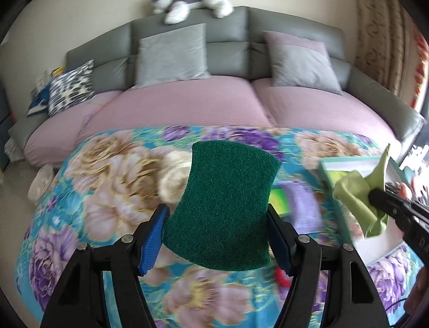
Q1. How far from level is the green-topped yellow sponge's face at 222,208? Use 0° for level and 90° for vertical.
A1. 13 deg

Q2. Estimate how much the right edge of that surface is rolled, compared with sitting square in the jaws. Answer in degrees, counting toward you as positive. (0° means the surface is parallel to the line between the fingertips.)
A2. 0

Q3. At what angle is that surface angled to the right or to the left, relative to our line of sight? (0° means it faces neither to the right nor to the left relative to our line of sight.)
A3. 4 deg right

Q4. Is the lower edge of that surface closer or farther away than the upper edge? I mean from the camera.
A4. closer

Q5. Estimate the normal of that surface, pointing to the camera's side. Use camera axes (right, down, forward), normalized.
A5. x=0.02, y=-0.51, z=-0.86

